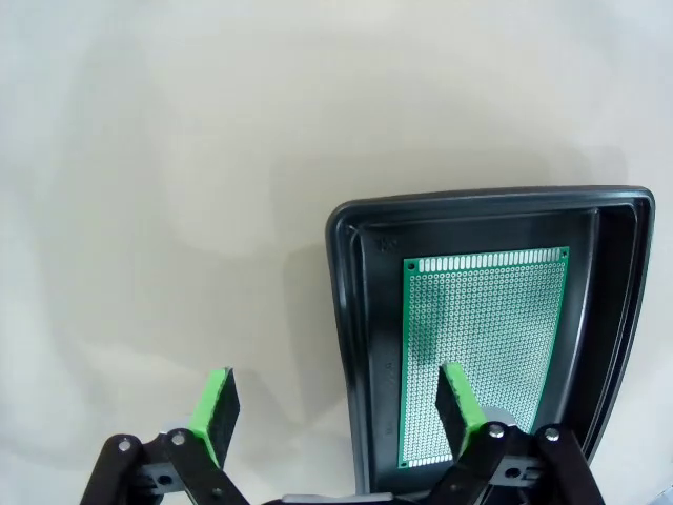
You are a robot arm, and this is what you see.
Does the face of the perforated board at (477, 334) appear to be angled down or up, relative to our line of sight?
Down.
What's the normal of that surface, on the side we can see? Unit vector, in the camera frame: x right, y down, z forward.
x=0.05, y=0.28, z=-0.96
